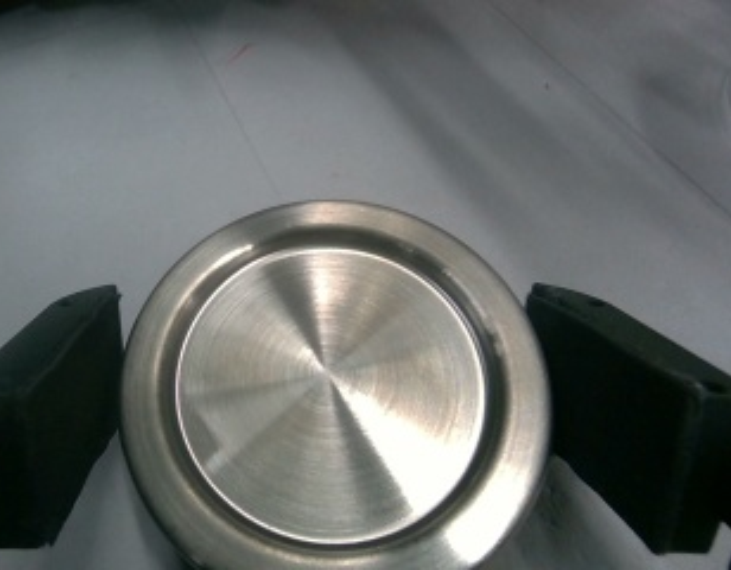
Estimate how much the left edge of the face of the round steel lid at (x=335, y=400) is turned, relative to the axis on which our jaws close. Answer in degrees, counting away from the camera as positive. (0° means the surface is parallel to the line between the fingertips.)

5

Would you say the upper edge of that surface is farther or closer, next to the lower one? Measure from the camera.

Farther.

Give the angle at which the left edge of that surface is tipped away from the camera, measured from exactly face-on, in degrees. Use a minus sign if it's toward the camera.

-1

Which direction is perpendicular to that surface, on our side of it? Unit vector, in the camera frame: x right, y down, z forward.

[0.06, -0.50, -0.86]

